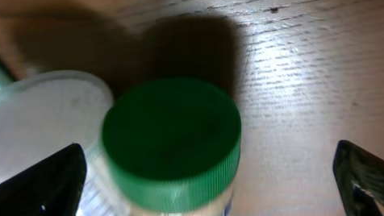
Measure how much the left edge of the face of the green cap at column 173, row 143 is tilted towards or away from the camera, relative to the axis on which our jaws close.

Away from the camera by 1 degree

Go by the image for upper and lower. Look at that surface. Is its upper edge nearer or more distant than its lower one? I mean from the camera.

More distant

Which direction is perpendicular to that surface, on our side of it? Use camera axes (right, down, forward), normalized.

(-0.05, -0.67, -0.74)

